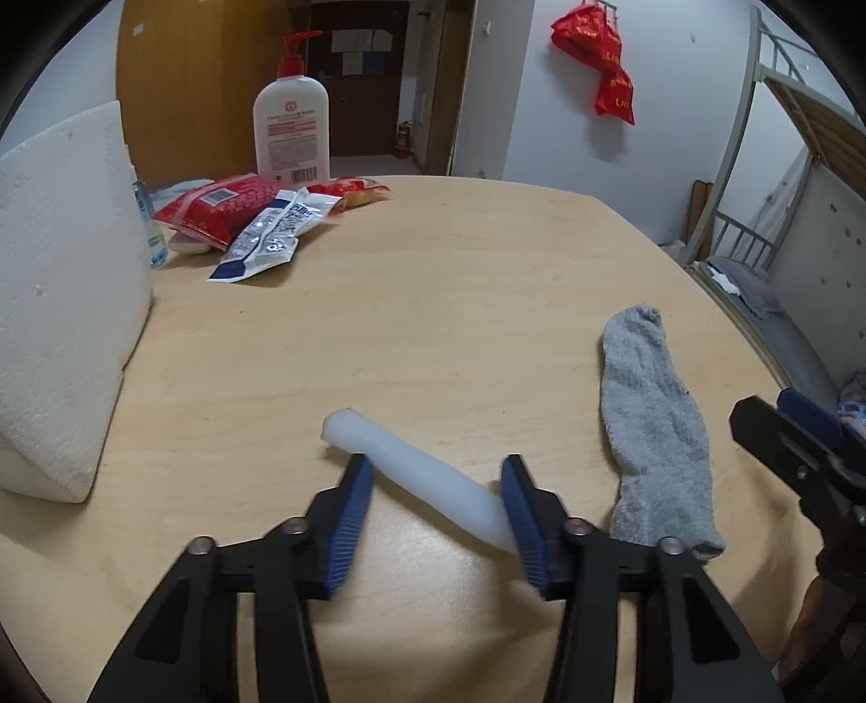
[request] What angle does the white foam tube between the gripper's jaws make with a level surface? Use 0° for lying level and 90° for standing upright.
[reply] 0°
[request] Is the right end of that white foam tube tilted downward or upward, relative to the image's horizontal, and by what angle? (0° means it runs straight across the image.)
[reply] Down by 34°
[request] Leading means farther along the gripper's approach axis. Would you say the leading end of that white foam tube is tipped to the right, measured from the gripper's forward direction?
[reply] Nope
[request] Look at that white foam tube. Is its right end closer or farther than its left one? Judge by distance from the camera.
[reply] Closer
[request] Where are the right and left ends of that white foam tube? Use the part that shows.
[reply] (523,540) and (331,411)
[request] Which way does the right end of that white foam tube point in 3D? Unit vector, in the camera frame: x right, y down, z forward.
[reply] [0.82, 0.46, -0.35]
